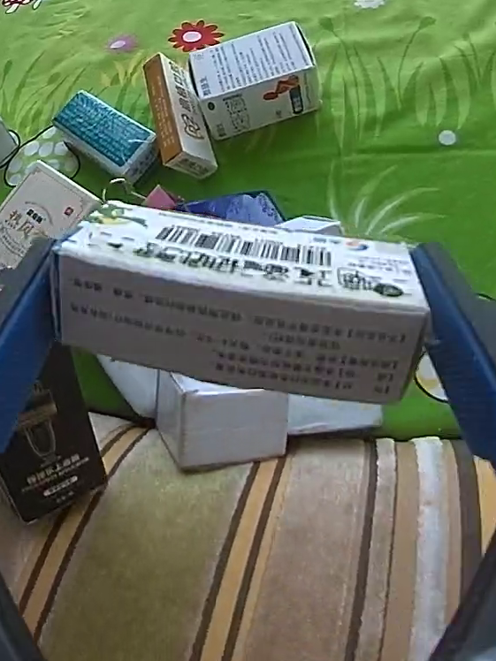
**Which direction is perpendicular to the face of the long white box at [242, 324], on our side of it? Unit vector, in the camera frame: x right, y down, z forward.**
[-0.15, 0.54, -0.83]

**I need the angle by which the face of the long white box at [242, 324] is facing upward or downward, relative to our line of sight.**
33 degrees down

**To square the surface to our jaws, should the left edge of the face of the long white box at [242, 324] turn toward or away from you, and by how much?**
Turn it 10 degrees toward me

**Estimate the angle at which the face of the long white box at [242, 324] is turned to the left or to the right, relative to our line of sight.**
11 degrees left

